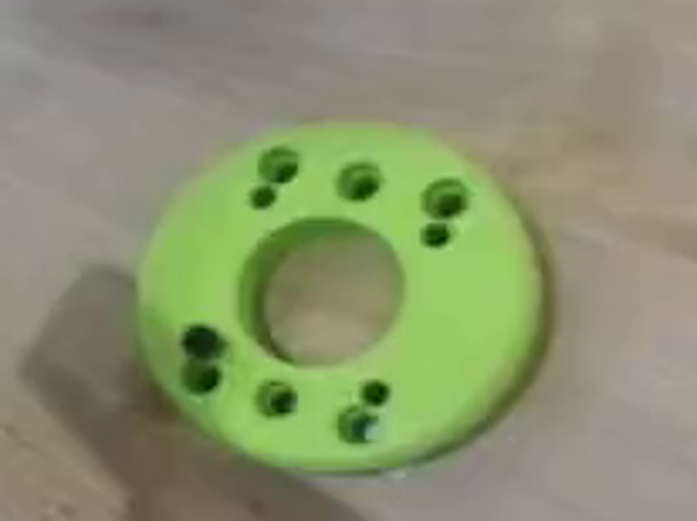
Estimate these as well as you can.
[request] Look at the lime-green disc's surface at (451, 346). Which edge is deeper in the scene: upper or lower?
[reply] The upper edge
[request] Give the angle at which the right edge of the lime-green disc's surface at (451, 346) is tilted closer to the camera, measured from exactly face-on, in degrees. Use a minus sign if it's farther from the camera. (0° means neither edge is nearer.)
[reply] 6
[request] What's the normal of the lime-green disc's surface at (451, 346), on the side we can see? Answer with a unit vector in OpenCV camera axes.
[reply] [-0.17, -0.22, -0.96]
